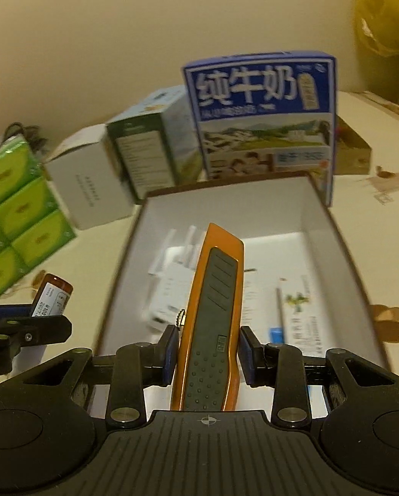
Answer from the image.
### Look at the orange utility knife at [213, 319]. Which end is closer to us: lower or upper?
the lower end

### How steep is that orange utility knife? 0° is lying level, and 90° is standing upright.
1 degree

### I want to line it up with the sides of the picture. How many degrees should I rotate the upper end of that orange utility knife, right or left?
turn it left by 7 degrees

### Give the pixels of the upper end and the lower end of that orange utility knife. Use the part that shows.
[224, 224] and [201, 413]

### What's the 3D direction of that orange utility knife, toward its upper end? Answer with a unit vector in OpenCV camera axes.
x=0.13, y=-0.69, z=0.71

